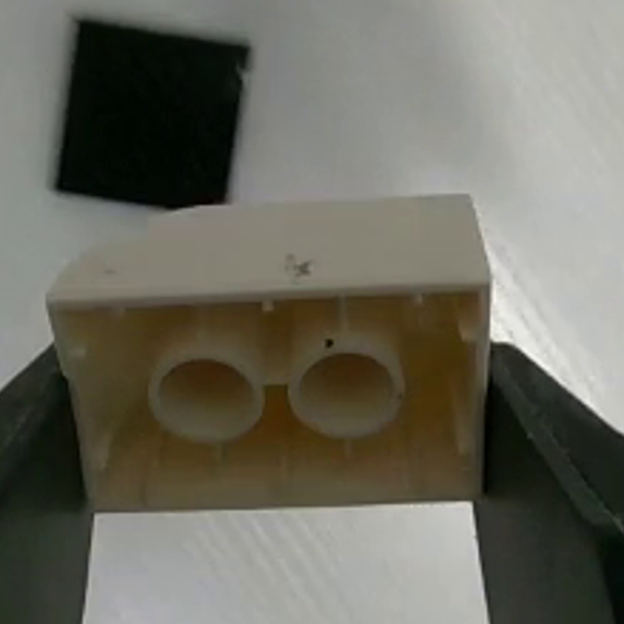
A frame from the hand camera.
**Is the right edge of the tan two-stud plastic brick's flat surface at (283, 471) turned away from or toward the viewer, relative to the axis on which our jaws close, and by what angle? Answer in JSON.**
{"direction": "none", "degrees": 0}

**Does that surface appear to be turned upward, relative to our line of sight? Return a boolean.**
False

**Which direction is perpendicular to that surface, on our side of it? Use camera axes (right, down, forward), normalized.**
x=0.01, y=0.55, z=-0.83

